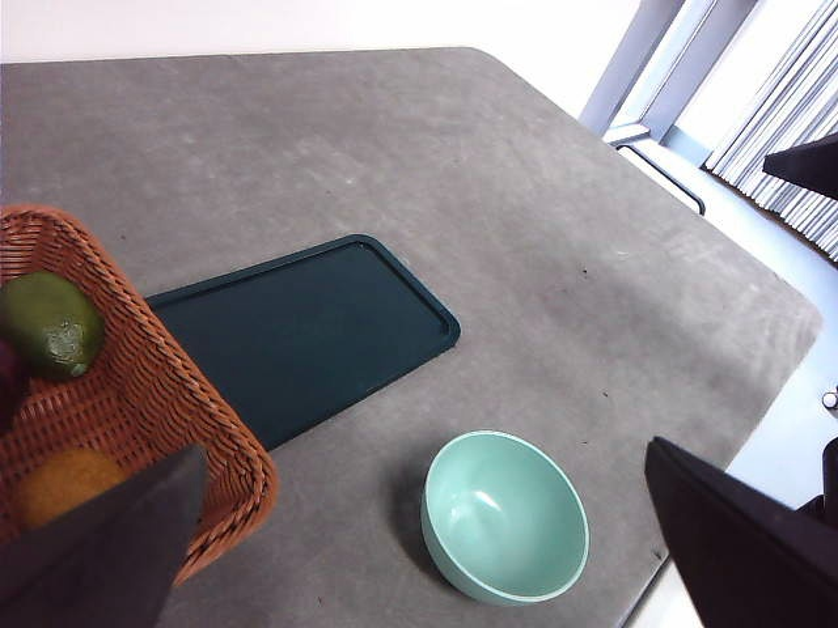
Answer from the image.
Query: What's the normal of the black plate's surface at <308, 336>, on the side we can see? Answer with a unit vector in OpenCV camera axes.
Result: x=0.33, y=-0.67, z=-0.66
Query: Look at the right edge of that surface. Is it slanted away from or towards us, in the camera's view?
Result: Away.
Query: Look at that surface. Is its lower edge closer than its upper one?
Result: Yes.
